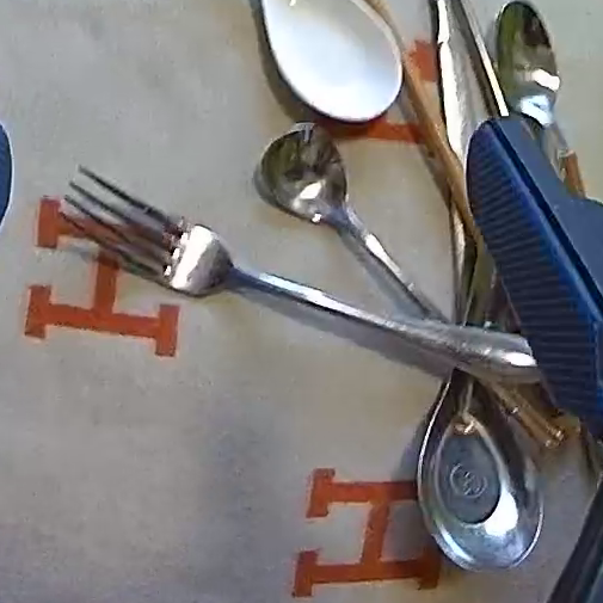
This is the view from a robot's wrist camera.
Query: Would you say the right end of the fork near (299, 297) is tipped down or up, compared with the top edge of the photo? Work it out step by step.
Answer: Ends: right (545, 363); left (60, 205)
Result: down
